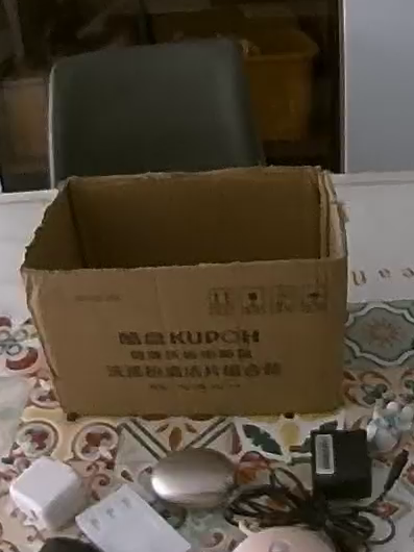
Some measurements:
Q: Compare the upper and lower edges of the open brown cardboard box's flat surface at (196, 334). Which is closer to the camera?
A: the upper edge
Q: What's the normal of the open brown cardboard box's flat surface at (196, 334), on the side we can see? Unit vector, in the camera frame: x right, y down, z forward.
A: (-0.07, 0.58, -0.81)
